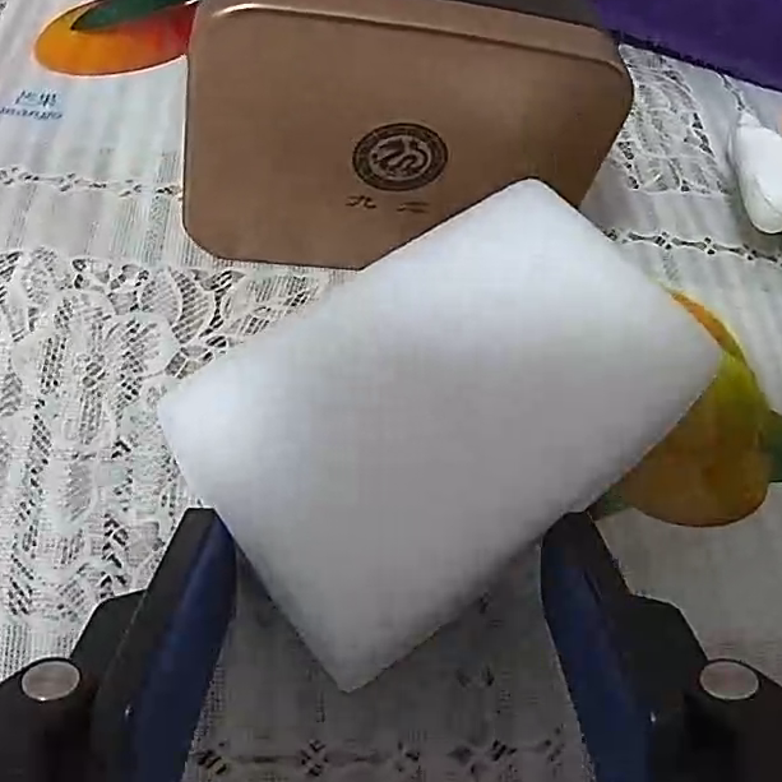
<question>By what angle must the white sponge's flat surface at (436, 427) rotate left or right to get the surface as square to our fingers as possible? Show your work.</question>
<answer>Normal (right, down, forward): x=0.06, y=-0.40, z=-0.91
Fingers: x=-0.02, y=-0.34, z=0.94
Result: turn it left by 3°</answer>
